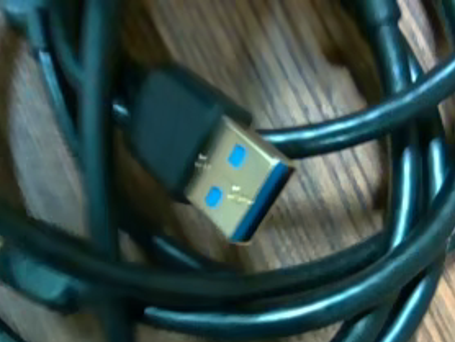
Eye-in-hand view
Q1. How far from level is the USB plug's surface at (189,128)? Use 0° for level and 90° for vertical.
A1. 41 degrees

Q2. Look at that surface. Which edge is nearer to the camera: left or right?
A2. Right

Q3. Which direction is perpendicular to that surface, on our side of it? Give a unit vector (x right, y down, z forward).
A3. x=-0.62, y=-0.04, z=-0.78

